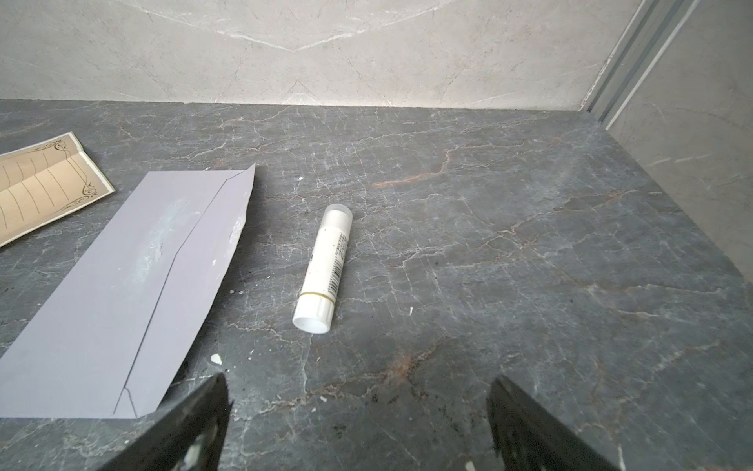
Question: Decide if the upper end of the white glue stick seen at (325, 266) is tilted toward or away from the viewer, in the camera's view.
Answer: away

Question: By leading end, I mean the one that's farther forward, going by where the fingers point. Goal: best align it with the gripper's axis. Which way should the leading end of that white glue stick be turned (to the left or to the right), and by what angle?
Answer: turn it left by 9 degrees

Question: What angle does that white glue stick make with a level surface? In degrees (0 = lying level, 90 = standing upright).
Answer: 1 degree

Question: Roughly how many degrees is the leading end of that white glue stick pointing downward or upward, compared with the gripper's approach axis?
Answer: up by 24 degrees

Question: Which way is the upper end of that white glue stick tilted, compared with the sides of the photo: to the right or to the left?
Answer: right

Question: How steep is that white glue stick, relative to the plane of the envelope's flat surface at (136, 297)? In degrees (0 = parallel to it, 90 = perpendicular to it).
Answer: 1 degree

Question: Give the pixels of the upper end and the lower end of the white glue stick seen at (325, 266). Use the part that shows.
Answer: (341, 204) and (309, 332)

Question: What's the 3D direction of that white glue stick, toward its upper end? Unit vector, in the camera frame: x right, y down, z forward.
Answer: (0.10, -0.77, 0.63)

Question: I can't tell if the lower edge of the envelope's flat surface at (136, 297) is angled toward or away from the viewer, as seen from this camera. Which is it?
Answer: toward

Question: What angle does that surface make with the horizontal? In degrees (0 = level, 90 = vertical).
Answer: 0 degrees

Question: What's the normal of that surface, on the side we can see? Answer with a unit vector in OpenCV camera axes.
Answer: (0.03, -0.65, -0.76)

